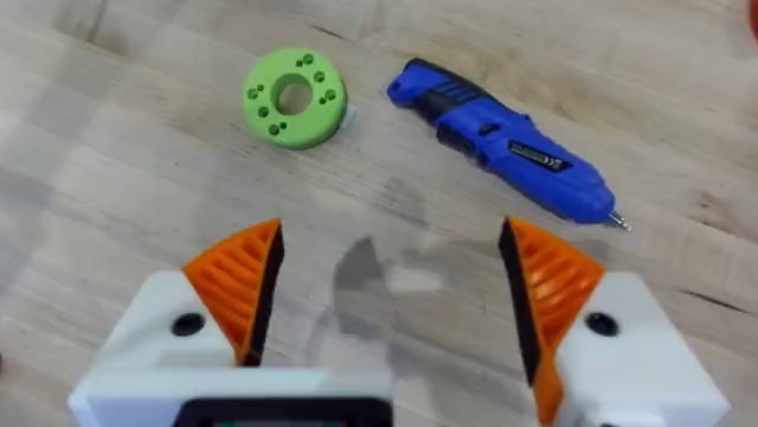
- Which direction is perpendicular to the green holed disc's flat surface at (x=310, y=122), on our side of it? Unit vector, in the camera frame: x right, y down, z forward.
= [-0.07, -0.09, -0.99]
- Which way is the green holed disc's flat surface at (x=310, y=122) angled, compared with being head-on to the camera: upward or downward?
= Upward
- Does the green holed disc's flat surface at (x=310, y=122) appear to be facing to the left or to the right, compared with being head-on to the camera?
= To the left
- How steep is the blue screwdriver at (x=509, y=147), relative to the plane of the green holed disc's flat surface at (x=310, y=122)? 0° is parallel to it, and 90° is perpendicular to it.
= 2 degrees
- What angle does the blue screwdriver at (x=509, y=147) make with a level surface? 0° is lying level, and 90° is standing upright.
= 3 degrees
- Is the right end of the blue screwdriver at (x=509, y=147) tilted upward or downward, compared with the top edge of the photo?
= Downward
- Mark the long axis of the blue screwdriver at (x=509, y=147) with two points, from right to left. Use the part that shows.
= (x=628, y=232) and (x=400, y=69)
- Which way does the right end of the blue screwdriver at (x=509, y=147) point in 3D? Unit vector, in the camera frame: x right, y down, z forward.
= [0.78, 0.61, -0.15]
